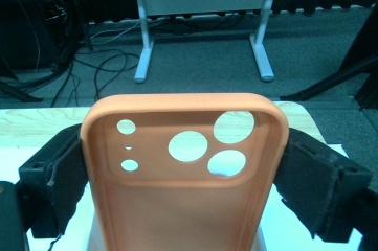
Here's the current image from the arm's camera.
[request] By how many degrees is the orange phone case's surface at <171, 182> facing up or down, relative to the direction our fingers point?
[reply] 6° down
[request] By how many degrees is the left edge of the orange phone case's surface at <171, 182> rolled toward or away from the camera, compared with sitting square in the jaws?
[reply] 3° away
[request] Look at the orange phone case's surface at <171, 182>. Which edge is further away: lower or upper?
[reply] lower
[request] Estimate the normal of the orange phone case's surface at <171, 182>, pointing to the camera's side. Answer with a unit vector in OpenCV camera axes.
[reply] x=0.09, y=0.41, z=-0.91
